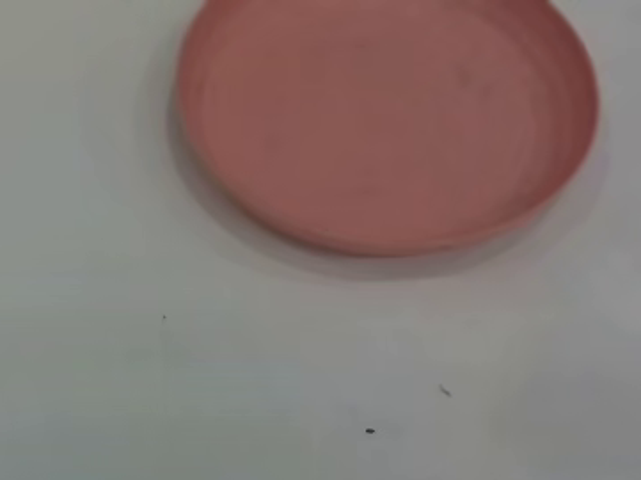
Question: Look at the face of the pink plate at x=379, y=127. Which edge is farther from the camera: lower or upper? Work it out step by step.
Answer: Normal (right, down, forward): [0.14, -0.57, -0.81]
Result: upper

